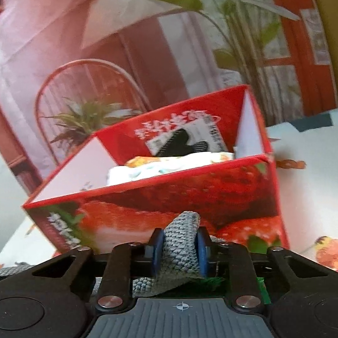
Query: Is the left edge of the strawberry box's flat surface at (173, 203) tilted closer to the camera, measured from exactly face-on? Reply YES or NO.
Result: NO
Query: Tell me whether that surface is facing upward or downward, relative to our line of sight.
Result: downward
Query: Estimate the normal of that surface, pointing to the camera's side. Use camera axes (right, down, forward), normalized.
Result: [-0.25, 0.54, -0.80]
